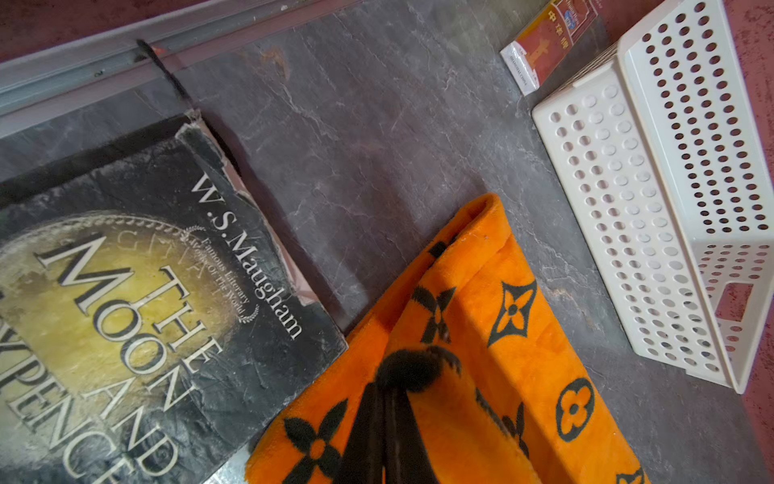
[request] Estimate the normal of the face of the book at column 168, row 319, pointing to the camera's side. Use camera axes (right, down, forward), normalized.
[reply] x=0.42, y=-0.05, z=-0.91
